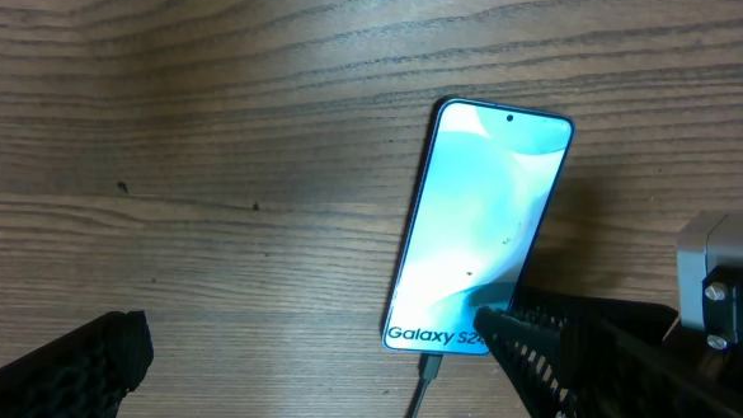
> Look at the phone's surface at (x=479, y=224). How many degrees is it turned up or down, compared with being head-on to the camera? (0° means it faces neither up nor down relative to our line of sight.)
28 deg down
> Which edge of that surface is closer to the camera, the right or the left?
Left
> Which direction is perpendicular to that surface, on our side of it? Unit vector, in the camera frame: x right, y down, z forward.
(0.14, 0.40, -0.90)
